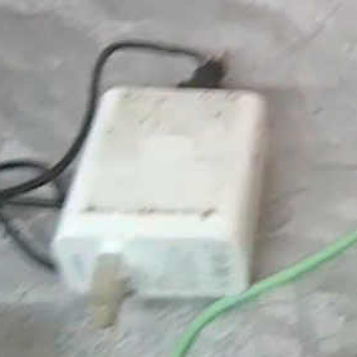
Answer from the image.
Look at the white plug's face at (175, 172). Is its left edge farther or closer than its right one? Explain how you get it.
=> Normal (right, down, forward): (-0.14, -0.60, -0.79)
Result: farther
